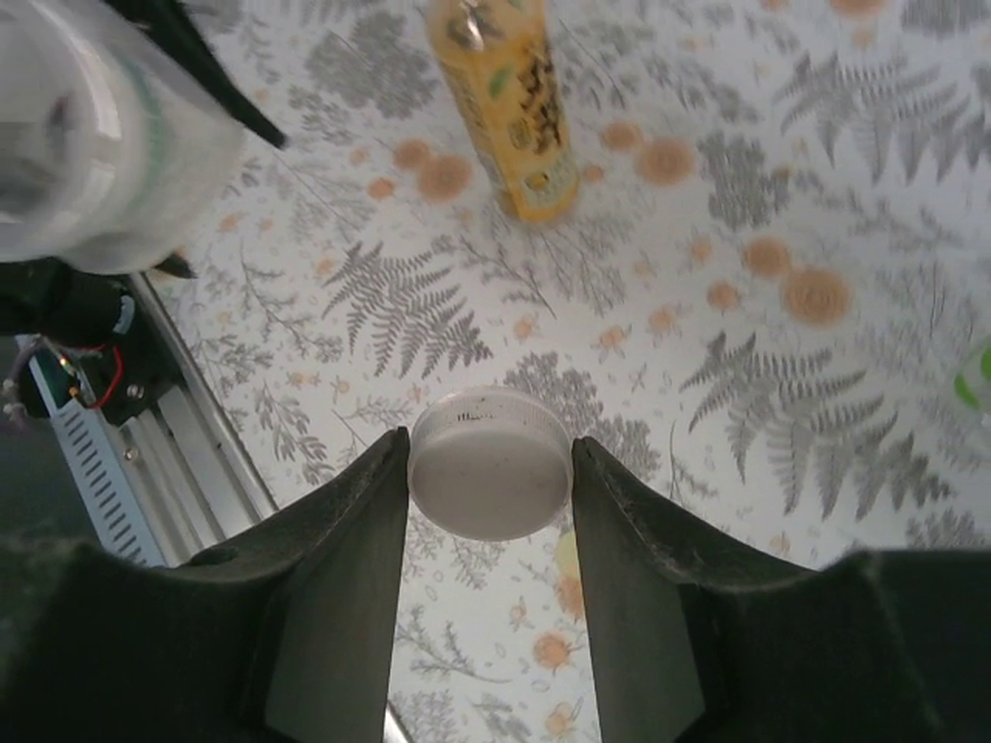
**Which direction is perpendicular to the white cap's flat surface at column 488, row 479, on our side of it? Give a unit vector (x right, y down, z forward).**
(0.00, 0.55, -0.84)

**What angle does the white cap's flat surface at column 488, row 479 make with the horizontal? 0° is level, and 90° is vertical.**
54°

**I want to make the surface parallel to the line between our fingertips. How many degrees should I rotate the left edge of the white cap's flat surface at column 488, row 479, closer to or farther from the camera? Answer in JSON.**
{"turn": "farther", "degrees": 1}

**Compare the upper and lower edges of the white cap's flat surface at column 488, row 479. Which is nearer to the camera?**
upper

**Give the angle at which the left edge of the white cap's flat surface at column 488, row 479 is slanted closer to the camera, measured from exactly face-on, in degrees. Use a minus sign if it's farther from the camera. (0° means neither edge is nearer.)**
0

